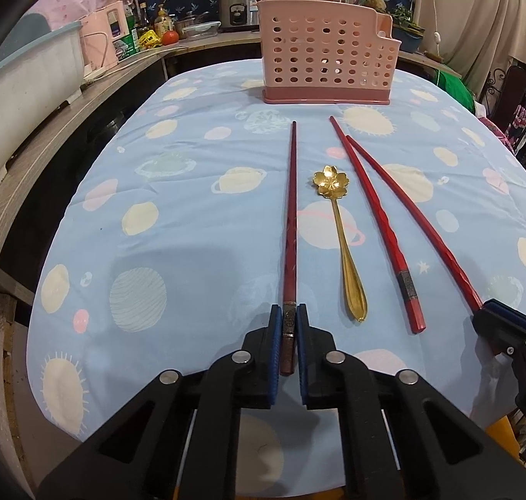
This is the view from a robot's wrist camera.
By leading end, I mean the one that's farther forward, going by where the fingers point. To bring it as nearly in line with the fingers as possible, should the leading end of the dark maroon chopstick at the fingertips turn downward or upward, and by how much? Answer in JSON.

{"turn": "down", "degrees": 42}

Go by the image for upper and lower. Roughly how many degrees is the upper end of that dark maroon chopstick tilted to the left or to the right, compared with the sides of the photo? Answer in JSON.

{"direction": "right", "degrees": 1}

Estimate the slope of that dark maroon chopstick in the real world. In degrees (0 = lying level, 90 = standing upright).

1°

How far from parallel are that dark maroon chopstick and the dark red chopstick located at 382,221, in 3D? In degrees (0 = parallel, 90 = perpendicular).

8°

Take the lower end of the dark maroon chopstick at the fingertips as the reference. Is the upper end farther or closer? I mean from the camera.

Farther

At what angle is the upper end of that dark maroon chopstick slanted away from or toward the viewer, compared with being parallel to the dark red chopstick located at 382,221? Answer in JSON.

{"direction": "away", "degrees": 1}

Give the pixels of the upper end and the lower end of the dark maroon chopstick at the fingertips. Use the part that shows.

293,121 and 287,375

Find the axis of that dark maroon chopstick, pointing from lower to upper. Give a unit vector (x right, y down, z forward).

[0.08, -0.84, 0.53]

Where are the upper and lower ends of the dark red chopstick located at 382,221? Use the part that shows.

330,116 and 419,332

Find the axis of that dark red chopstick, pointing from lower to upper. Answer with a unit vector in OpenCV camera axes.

[-0.05, -0.85, 0.53]

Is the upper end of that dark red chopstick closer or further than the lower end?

Further

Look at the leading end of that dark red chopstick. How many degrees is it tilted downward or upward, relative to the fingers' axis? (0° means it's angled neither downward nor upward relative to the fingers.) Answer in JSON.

{"direction": "up", "degrees": 43}

